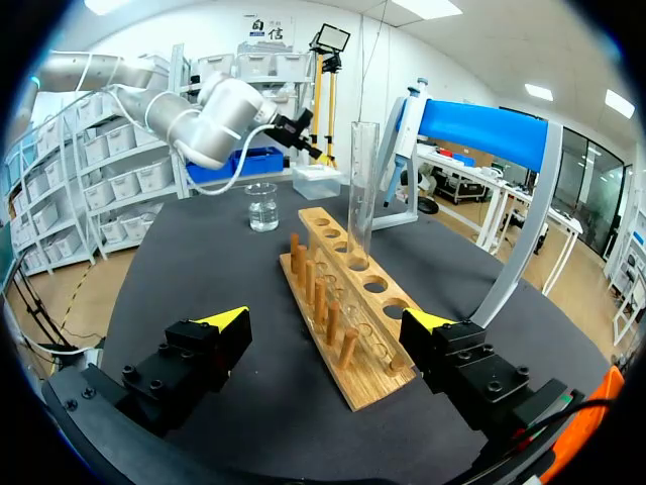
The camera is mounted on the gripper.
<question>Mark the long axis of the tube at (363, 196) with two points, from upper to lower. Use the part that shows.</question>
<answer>(366, 123) and (357, 270)</answer>
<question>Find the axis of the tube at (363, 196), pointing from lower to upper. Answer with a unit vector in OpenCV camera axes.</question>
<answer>(-0.03, -0.83, -0.56)</answer>
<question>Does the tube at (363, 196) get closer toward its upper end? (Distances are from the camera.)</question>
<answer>Yes.</answer>
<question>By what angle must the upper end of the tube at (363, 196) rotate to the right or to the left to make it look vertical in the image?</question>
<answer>Turn it left by 3 degrees.</answer>
